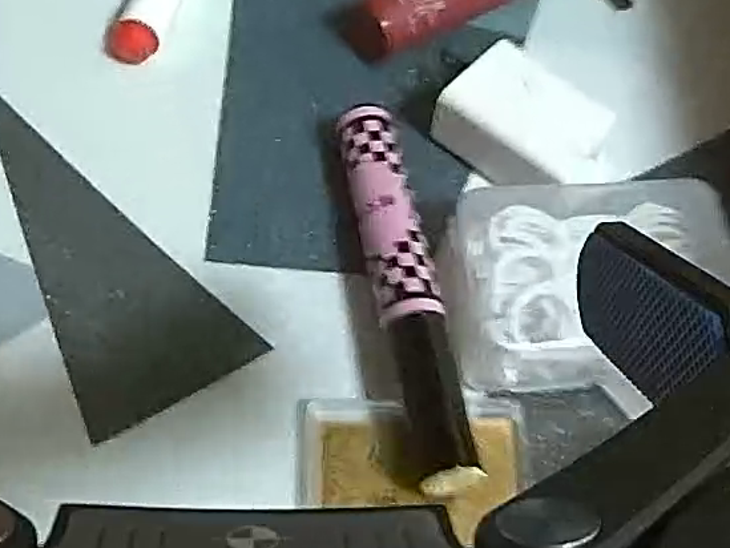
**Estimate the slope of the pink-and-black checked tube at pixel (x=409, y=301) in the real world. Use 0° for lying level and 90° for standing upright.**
0 degrees

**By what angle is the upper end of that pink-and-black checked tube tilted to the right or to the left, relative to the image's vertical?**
Left by 14 degrees

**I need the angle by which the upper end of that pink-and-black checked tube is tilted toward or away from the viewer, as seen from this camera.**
Away by 30 degrees

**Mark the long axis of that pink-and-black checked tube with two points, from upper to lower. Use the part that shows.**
(x=358, y=106) and (x=457, y=495)

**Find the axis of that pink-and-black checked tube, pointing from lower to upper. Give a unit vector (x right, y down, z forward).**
x=-0.19, y=-0.84, z=0.51

